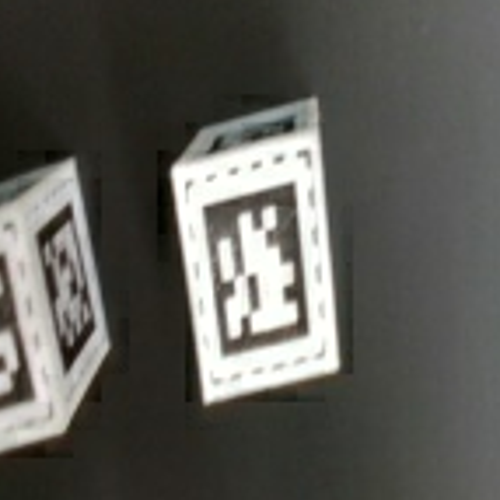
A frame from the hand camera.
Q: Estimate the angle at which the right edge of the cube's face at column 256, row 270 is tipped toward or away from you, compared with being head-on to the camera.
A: 5° toward.
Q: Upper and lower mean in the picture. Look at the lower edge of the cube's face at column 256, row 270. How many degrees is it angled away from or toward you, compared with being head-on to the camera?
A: 14° away.
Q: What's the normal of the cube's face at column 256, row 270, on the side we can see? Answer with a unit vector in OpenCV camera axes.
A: [-0.09, 0.22, -0.97]
